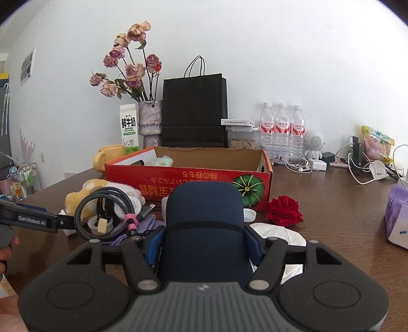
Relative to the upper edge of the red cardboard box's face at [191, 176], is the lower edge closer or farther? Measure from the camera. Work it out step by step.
Normal (right, down, forward): x=-0.24, y=0.27, z=-0.93
Result: Farther
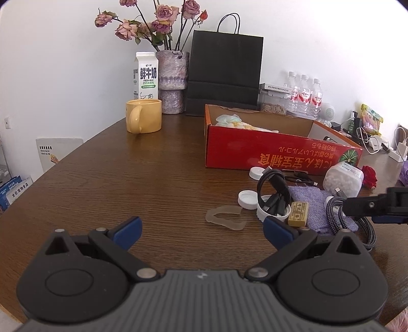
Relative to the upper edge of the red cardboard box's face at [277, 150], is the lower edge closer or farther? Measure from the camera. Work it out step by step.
Normal (right, down, forward): x=0.00, y=0.49, z=-0.87
Result: Farther
